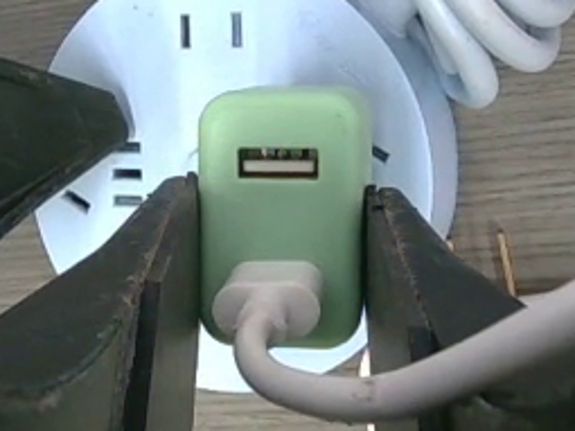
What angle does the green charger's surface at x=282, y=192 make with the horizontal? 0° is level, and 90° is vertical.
14 deg.
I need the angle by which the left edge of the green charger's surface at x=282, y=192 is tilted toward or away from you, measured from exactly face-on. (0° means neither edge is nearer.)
Away from me by 5 deg.
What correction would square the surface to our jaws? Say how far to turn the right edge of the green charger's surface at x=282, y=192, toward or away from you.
Turn it away from me by 4 deg.
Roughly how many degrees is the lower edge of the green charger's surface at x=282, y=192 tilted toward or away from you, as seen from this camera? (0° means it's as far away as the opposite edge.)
Toward me by 2 deg.
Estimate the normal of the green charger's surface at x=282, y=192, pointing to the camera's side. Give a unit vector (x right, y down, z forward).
[-0.09, -0.01, -1.00]
